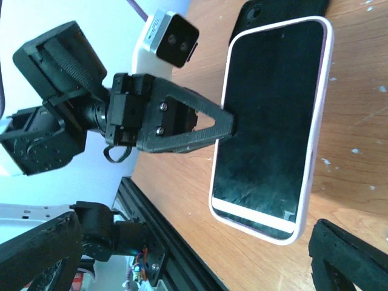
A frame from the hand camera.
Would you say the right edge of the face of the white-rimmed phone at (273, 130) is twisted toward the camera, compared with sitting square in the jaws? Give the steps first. Normal (right, down, forward): (-0.69, -0.06, -0.72)
Line between the fingertips: (1.00, -0.01, -0.02)
Result: yes
